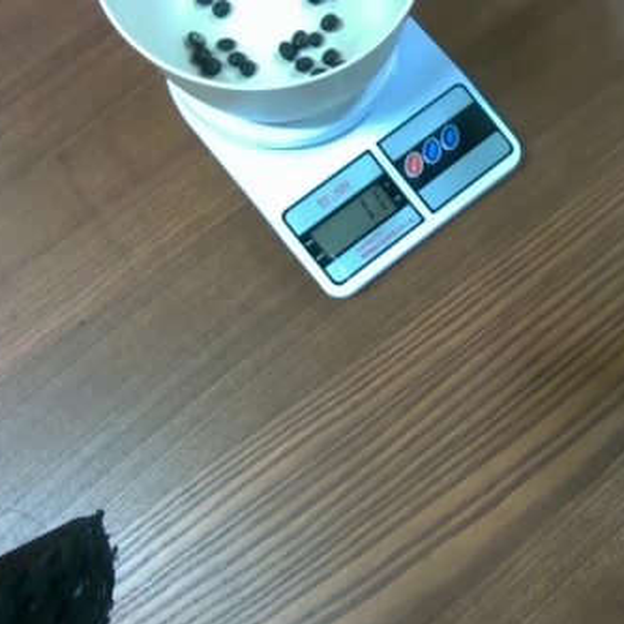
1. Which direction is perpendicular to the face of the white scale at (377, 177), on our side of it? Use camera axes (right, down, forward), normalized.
[-0.06, -0.13, -0.99]
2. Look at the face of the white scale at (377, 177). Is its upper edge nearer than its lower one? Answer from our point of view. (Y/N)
N
